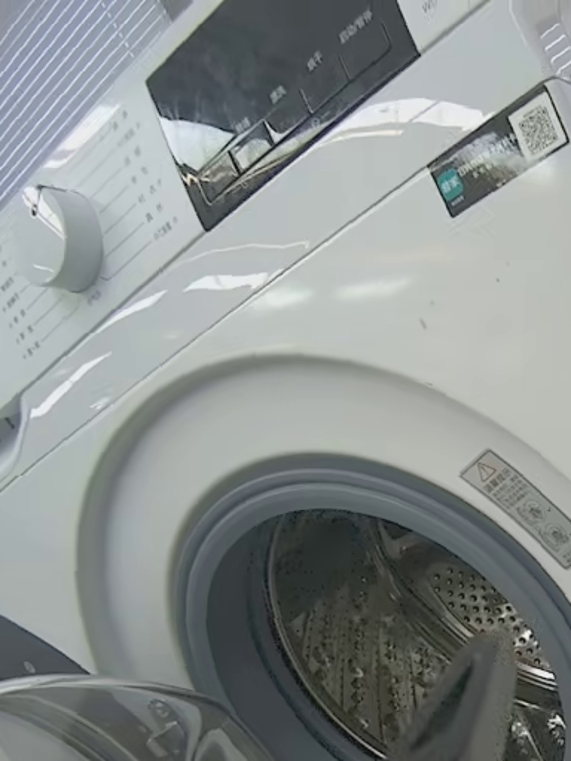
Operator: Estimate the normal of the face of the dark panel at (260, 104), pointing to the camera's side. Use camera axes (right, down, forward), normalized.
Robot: x=-0.68, y=0.12, z=-0.73
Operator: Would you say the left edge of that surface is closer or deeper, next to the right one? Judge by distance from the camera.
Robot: Deeper.
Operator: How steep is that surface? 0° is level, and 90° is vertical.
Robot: 81 degrees.
